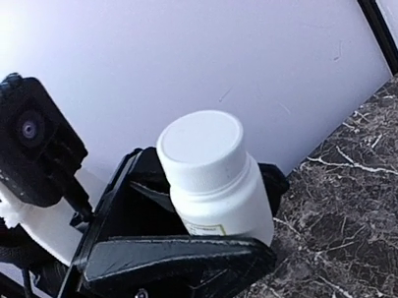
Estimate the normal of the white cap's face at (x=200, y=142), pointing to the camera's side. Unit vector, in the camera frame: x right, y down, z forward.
x=-0.19, y=-0.67, z=-0.71
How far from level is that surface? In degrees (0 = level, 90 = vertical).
34 deg
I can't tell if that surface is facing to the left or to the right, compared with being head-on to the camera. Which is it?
left
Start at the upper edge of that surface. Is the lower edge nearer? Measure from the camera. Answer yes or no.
yes
